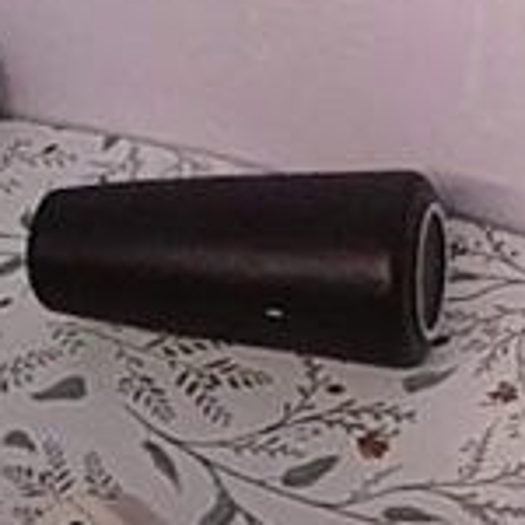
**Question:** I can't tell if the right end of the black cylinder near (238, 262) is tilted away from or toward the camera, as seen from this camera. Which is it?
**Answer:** toward

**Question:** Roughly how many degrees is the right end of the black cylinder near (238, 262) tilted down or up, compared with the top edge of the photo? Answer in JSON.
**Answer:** {"direction": "down", "degrees": 5}

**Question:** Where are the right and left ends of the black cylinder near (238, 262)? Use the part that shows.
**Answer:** (446, 283) and (29, 247)

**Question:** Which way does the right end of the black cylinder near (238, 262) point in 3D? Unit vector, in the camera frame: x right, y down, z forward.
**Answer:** (0.91, 0.07, -0.41)

